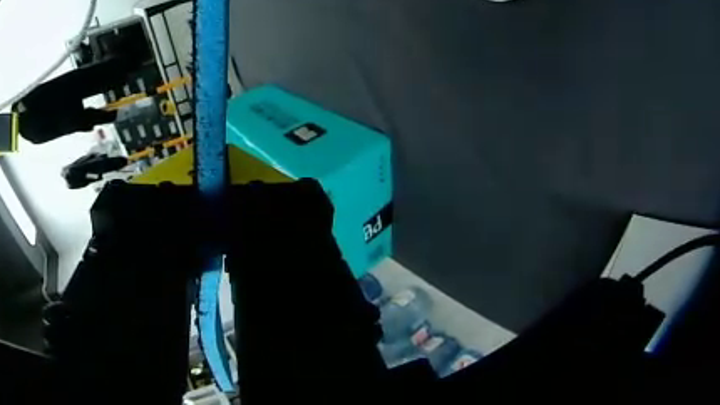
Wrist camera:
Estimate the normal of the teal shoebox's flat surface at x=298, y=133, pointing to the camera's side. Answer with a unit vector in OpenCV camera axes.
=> [-0.08, -0.72, -0.69]
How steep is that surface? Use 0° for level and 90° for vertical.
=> 90 deg
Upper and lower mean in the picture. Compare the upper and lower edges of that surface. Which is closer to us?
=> the lower edge
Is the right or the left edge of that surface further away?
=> the left edge
